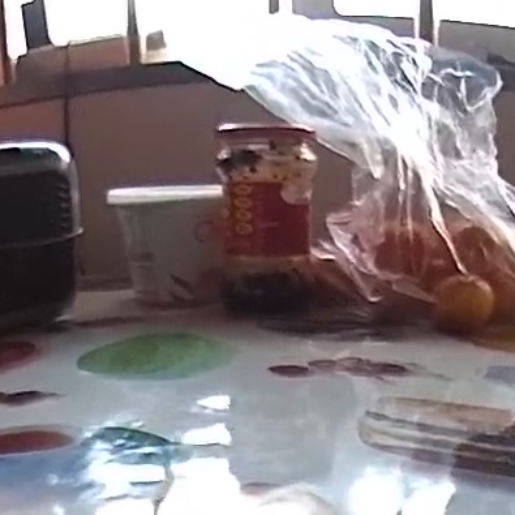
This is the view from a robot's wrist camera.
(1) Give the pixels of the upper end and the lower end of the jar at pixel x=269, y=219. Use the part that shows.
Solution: x=269, y=124 and x=268, y=314
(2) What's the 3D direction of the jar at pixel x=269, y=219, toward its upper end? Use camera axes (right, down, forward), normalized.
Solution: x=0.00, y=-0.99, z=-0.13
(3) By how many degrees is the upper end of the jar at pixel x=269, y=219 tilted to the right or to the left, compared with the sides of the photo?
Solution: 0°.
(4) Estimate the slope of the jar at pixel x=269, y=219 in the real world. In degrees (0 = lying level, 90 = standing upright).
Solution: 89°.
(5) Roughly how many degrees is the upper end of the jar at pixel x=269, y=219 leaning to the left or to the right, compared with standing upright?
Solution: 1° to the right.
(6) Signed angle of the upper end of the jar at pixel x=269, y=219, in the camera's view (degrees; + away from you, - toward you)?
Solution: -5
